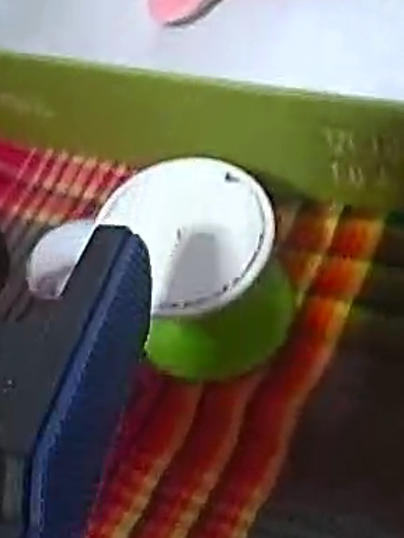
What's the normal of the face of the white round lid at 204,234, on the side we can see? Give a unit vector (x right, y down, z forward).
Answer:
(-0.21, -0.47, -0.86)
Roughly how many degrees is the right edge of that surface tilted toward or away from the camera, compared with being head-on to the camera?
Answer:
Toward the camera by 14 degrees
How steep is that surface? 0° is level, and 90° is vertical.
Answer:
7 degrees
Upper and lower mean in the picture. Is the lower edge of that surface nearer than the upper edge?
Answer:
Yes
